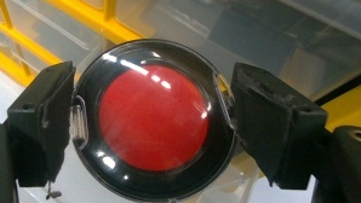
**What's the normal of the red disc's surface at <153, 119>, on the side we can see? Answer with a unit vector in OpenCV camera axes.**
[0.15, -0.37, -0.92]

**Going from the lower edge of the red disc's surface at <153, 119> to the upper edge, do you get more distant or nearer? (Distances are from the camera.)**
more distant

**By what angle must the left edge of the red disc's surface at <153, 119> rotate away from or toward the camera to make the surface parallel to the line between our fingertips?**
turn it 3° toward the camera

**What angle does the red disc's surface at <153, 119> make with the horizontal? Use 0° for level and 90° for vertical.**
8°

